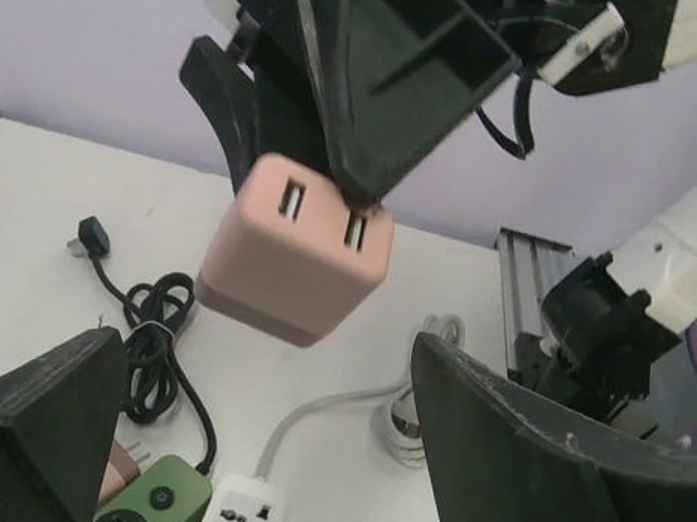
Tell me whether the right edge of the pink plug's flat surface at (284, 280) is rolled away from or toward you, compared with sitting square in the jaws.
toward
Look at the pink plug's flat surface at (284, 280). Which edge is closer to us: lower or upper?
upper
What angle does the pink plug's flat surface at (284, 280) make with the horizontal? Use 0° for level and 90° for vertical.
80 deg
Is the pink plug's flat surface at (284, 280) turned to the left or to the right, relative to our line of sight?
left
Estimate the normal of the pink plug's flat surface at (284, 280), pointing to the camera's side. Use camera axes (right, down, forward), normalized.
x=-0.10, y=0.70, z=-0.70
